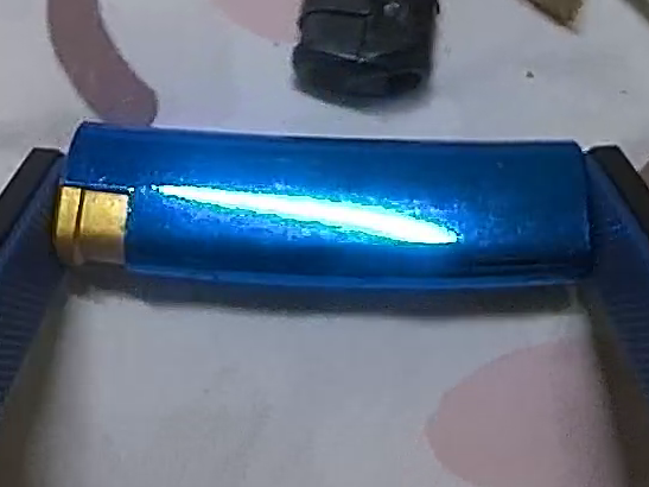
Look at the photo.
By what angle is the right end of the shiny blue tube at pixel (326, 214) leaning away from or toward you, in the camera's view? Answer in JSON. {"direction": "toward", "degrees": 3}
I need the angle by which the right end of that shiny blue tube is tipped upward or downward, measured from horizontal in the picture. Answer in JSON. {"direction": "down", "degrees": 3}
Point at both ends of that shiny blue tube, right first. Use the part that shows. (592, 219) and (61, 186)
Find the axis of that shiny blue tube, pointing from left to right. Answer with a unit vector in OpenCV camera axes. (1.00, 0.07, -0.04)
